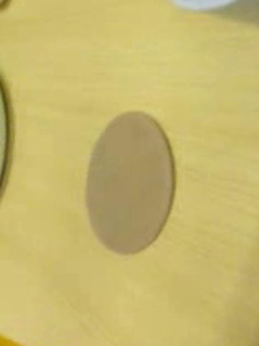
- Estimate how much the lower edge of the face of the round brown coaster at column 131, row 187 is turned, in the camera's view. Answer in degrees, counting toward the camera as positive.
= 1
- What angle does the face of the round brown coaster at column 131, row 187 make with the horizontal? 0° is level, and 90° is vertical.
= 1°
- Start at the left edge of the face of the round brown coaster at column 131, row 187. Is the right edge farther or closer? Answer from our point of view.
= closer
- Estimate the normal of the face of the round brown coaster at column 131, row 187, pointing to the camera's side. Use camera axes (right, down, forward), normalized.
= x=-0.84, y=-0.02, z=-0.55
